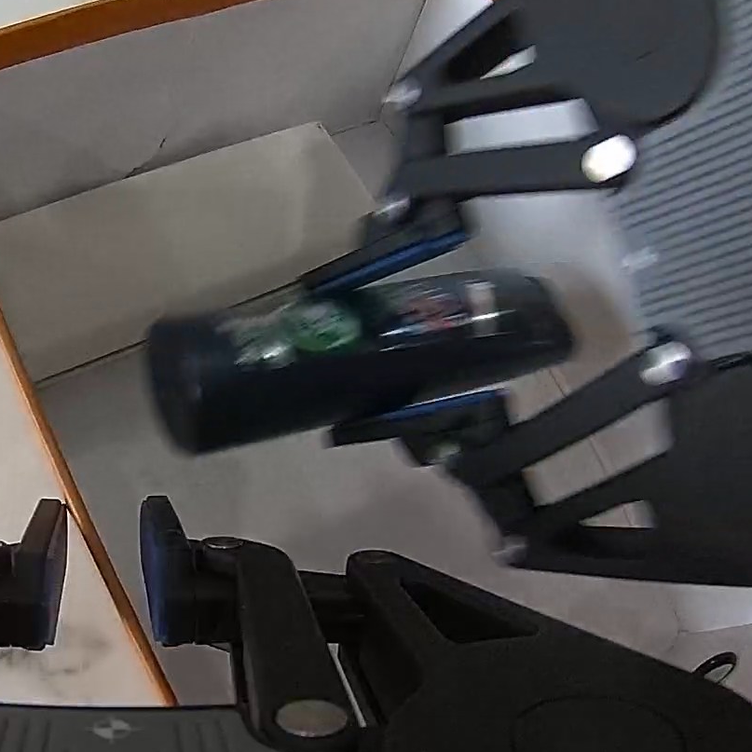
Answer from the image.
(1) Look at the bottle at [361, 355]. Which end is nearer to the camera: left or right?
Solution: left
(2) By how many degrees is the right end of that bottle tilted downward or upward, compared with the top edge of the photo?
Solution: up by 13°
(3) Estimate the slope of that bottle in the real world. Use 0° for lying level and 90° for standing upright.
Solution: 0°
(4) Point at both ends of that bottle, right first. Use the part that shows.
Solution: [565, 306] and [153, 401]
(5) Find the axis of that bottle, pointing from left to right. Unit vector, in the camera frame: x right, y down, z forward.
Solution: [0.89, -0.21, 0.41]
